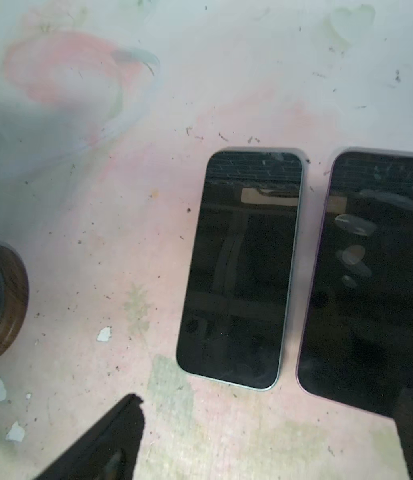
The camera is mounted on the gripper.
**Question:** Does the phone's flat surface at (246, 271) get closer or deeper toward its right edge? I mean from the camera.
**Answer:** Closer.

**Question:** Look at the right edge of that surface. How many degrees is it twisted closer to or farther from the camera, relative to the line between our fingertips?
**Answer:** Closer by 11°.

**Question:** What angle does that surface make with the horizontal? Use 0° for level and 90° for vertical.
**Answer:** 1°.

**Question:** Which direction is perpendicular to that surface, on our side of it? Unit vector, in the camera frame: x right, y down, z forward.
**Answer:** x=-0.39, y=-0.20, z=-0.90

